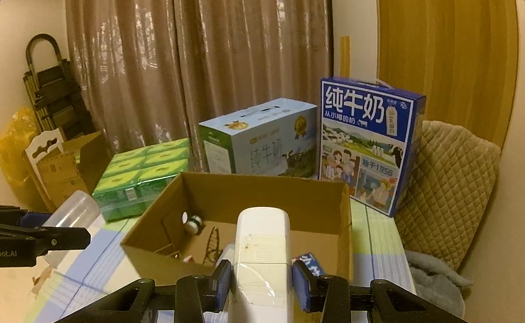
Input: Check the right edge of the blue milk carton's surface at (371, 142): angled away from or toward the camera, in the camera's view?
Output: toward
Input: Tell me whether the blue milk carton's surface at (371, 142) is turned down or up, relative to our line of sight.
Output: down
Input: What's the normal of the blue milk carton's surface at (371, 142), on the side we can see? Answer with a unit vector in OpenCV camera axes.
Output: [-0.74, 0.35, -0.57]
